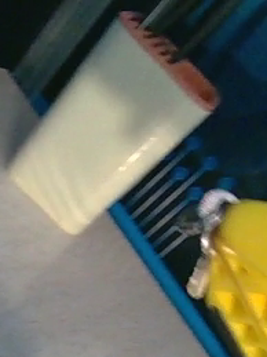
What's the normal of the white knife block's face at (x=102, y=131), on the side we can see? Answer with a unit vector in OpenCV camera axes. x=-0.23, y=0.27, z=-0.93
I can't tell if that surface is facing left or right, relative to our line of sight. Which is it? left
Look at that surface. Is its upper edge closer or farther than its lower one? closer
